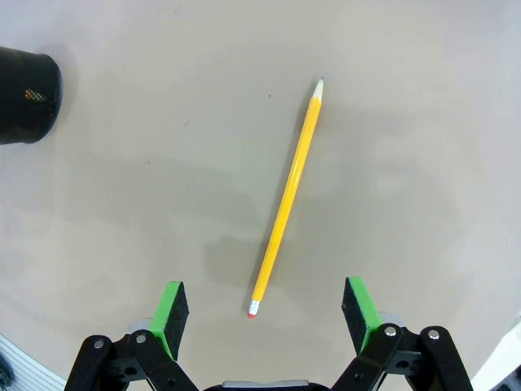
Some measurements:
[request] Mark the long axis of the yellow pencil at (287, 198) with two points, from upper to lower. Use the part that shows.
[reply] (322, 78) and (250, 317)
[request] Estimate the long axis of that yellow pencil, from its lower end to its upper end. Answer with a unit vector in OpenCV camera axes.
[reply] (0.26, -0.94, -0.20)
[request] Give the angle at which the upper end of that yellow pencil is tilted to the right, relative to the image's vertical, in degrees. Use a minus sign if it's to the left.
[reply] 17
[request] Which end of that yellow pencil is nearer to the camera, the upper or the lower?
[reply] The upper end.
